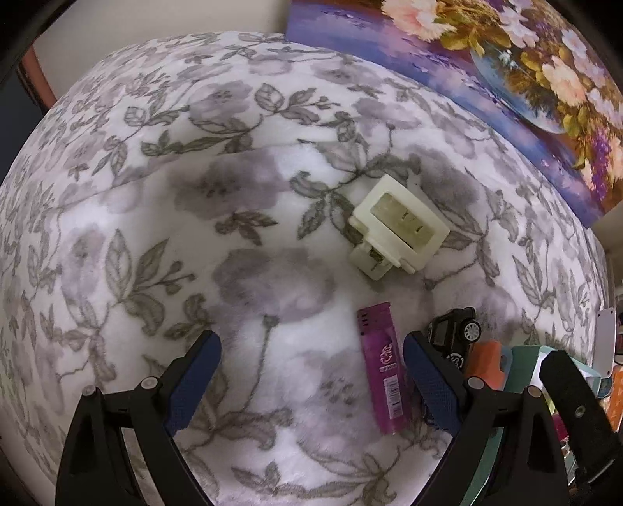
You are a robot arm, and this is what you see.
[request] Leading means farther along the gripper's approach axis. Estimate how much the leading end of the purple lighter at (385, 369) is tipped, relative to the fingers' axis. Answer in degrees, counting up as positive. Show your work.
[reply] Ends: upper (372, 305); lower (394, 432)
Axis, lower to upper (right, down, forward): (-0.19, -0.94, 0.28)
Fingers: (-0.01, -0.21, 0.98)
Result: 61
